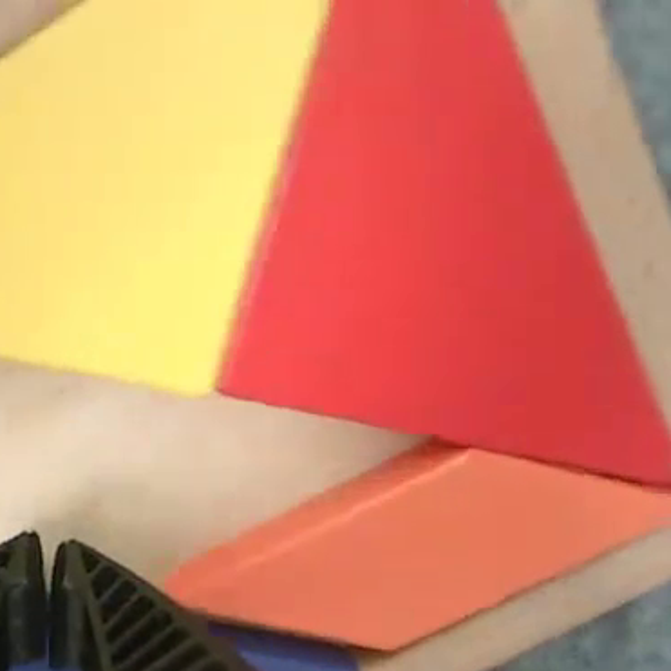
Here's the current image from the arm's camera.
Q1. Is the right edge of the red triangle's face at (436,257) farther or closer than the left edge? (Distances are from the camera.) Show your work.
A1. Normal (right, down, forward): x=0.28, y=0.23, z=-0.93
Result: farther

